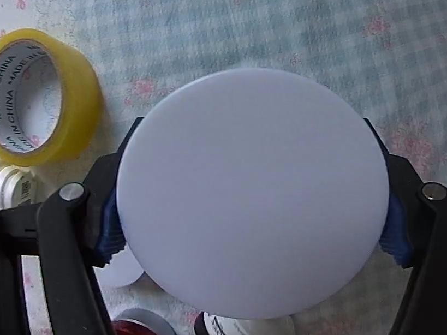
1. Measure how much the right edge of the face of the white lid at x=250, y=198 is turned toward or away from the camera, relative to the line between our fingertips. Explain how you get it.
Normal (right, down, forward): (-0.06, 0.02, -1.00)
Line between the fingertips: (1.00, 0.02, -0.08)
Result: 1° away
